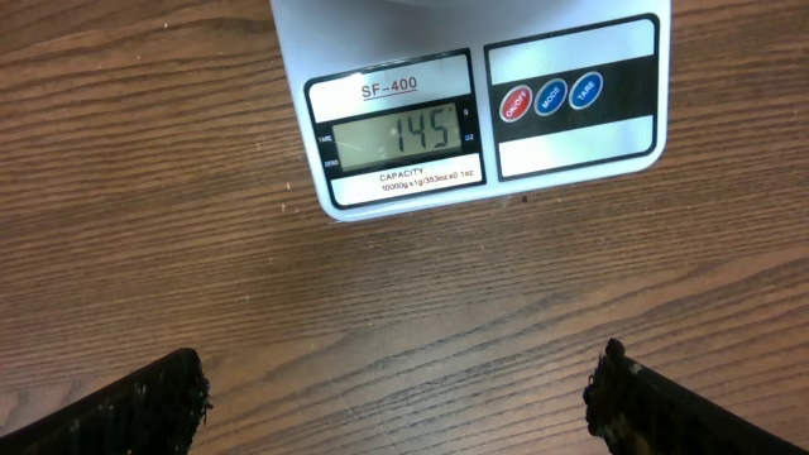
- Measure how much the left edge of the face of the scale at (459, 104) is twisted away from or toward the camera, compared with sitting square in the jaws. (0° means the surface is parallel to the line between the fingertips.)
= 0 degrees
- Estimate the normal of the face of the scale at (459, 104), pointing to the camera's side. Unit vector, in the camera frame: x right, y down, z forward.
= (0.00, 0.33, -0.95)
